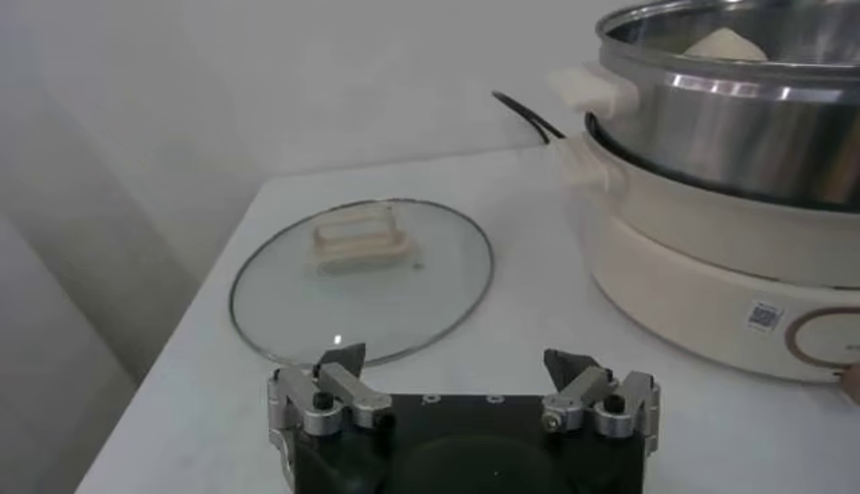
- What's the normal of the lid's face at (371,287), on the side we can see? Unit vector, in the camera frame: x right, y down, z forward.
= [-0.12, -0.81, -0.57]
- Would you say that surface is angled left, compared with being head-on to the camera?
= Yes
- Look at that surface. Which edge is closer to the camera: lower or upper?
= Lower
